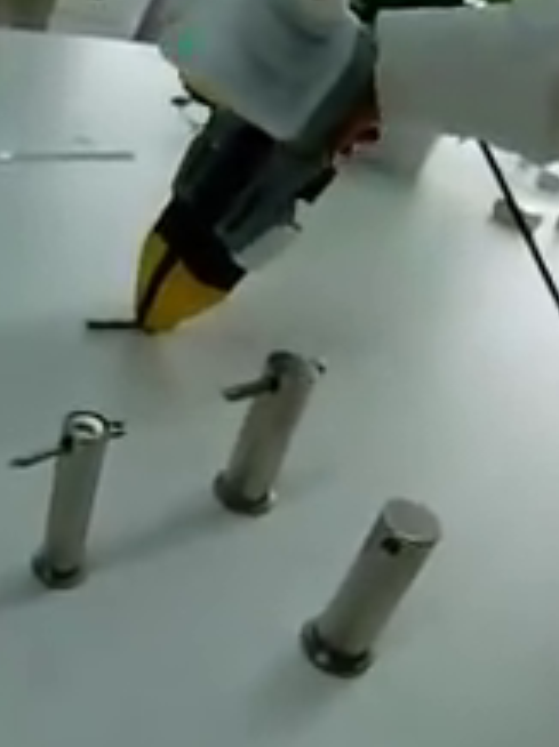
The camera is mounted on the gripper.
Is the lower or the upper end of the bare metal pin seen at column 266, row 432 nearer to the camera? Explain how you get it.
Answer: Ends: upper column 295, row 353; lower column 237, row 511
Axis, lower to upper (right, down, forward): [0.29, -0.81, -0.51]
Result: The upper end
